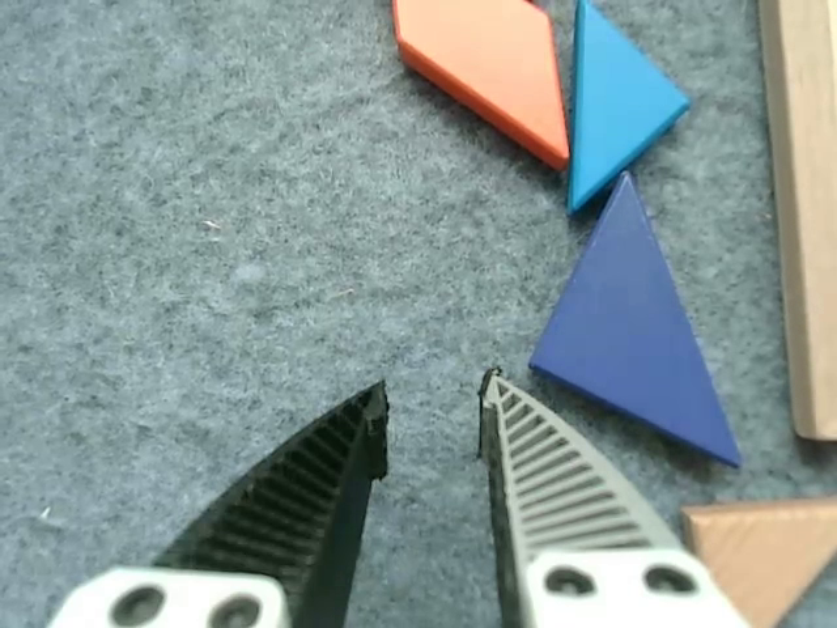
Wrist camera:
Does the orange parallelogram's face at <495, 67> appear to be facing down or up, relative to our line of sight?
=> Up.
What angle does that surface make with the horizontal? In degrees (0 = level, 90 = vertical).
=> 1 degree.
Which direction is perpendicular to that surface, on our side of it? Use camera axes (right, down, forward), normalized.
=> (-0.12, -0.08, -0.99)
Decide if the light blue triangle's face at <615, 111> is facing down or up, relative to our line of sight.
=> Up.
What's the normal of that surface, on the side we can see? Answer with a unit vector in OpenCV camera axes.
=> (-0.13, -0.08, -0.99)
